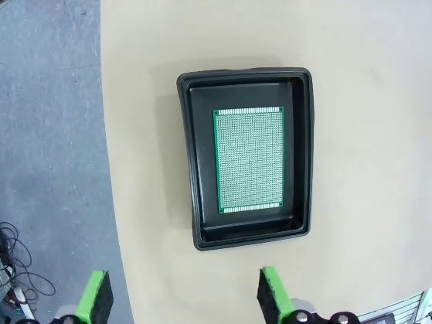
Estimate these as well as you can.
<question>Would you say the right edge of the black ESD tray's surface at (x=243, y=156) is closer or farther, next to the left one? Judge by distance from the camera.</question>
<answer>farther</answer>
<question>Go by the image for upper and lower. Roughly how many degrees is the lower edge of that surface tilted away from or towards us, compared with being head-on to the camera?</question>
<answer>13 deg away</answer>
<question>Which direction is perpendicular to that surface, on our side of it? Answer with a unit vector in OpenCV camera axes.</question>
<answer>x=0.14, y=0.24, z=-0.96</answer>
